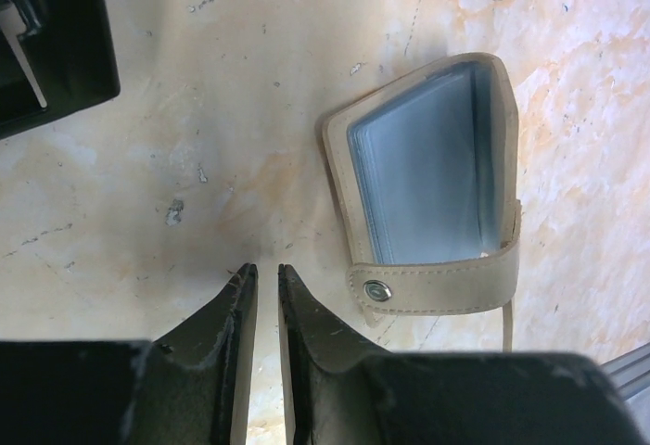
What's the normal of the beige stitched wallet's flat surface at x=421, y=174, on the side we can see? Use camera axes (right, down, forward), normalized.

(0.45, 0.25, -0.86)

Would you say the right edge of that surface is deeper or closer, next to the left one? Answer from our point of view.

Deeper

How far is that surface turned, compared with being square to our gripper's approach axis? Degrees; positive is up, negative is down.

34

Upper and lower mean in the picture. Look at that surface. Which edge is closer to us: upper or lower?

The upper edge

